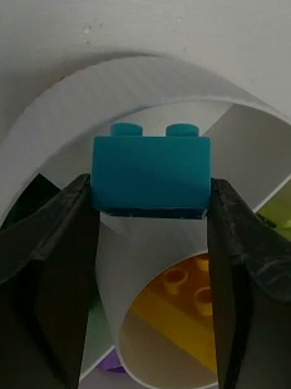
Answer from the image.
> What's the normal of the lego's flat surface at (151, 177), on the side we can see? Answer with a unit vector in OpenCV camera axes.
x=-0.07, y=-0.09, z=-0.99
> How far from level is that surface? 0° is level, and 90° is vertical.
38°
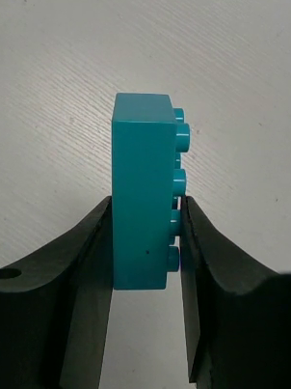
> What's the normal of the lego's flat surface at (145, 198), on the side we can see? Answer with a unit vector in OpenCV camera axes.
x=0.02, y=0.46, z=-0.89
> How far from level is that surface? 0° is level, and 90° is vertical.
31°
